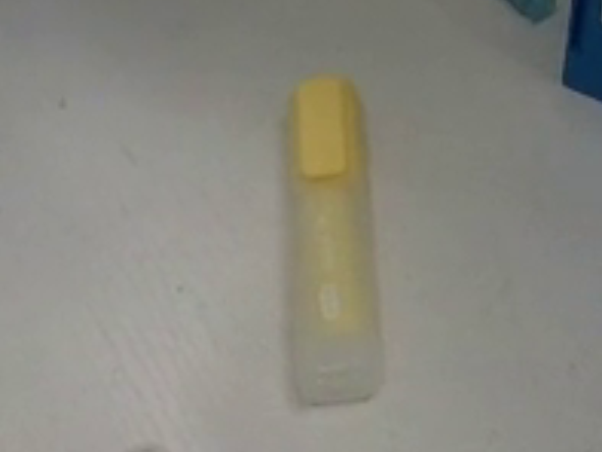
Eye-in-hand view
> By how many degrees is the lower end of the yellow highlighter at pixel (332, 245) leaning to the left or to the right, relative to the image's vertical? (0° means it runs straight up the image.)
3 deg to the right
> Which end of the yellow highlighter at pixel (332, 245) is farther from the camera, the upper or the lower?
The upper end
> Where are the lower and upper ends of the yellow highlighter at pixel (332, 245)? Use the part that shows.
(339, 403) and (325, 79)
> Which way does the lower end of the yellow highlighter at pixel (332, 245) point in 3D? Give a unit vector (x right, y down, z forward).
[0.04, 0.80, -0.60]
